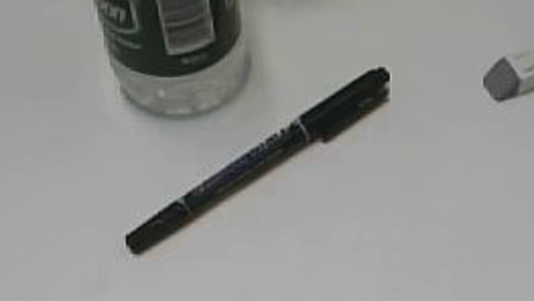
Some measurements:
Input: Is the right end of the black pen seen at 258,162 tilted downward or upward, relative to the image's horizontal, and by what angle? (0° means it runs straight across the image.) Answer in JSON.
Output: {"direction": "up", "degrees": 32}
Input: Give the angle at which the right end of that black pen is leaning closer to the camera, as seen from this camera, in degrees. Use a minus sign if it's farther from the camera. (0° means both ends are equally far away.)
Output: -21
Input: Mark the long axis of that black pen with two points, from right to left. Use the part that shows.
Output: 390,77 and 127,244
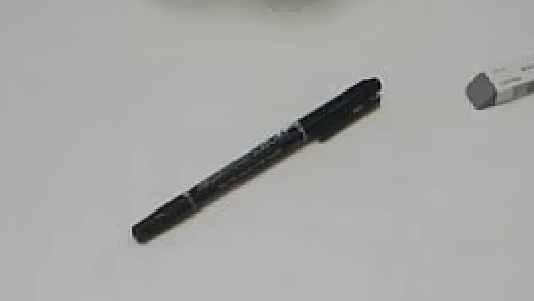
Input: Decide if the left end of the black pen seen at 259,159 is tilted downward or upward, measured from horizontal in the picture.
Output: down
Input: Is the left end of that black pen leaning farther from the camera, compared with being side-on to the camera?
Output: no
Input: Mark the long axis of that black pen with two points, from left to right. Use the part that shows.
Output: 132,234 and 382,86
